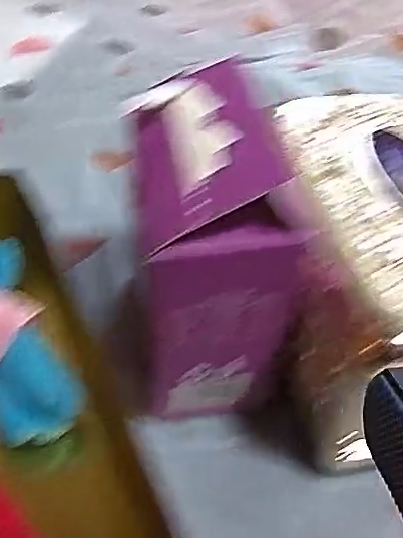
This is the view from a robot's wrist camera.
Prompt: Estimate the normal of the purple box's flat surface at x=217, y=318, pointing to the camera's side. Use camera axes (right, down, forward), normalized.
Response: (0.21, 0.70, -0.68)

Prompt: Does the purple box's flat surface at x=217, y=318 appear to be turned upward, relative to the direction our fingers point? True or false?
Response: False

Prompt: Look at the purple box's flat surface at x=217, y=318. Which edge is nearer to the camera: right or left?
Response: Left

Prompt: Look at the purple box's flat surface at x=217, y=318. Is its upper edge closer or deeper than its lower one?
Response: Closer

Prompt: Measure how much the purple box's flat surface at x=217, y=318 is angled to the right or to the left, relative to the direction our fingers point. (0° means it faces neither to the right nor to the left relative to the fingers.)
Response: 9 degrees right

